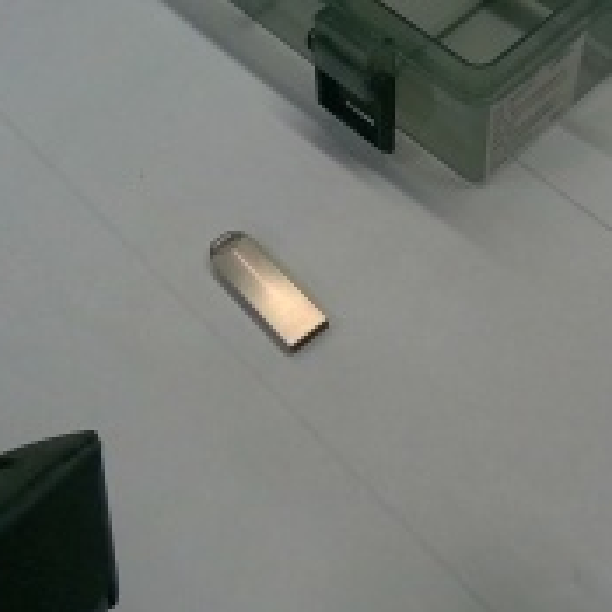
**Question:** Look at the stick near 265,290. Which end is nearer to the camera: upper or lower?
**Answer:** the lower end

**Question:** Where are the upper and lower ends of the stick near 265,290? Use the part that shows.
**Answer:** 215,238 and 313,340

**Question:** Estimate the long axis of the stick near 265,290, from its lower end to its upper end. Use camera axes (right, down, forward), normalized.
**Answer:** (-0.60, -0.61, 0.52)

